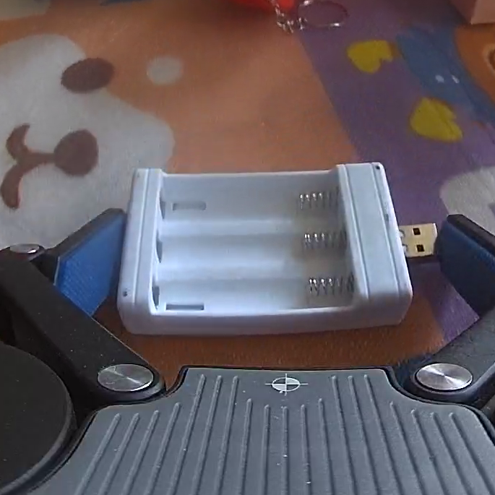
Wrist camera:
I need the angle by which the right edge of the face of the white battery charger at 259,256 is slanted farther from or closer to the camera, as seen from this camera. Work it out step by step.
Normal (right, down, forward): [-0.04, -0.43, -0.90]
Result: Closer by 1 degree
